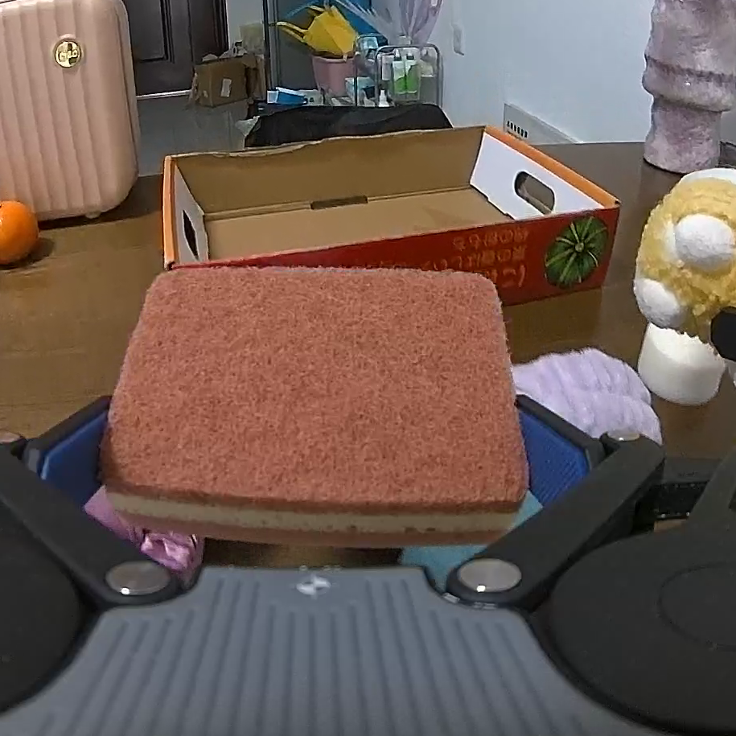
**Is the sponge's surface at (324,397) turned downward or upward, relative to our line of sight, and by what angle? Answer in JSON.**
{"direction": "up", "degrees": 33}

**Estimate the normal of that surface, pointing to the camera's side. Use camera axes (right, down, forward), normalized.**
(0.06, -0.58, -0.81)

